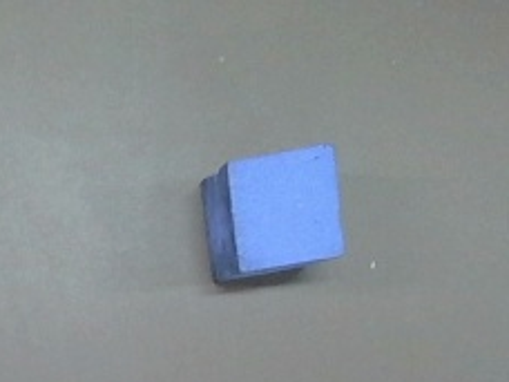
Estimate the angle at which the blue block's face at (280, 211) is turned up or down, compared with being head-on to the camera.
Up by 7°.

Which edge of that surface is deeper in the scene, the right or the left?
Right.

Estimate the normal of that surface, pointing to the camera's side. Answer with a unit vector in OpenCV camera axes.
[0.26, -0.14, -0.96]

